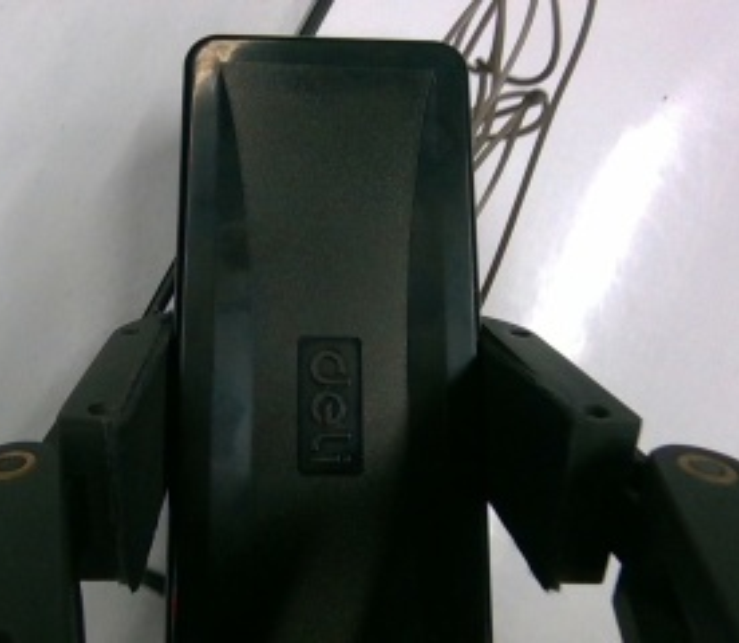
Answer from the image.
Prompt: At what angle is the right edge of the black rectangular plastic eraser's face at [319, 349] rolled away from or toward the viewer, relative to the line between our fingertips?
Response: Away by 1°

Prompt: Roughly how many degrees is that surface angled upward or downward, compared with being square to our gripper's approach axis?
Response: Up by 27°

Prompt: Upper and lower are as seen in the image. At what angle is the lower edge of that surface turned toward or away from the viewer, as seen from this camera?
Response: Toward by 7°

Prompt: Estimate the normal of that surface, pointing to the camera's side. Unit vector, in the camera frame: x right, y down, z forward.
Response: x=0.19, y=-0.16, z=-0.97

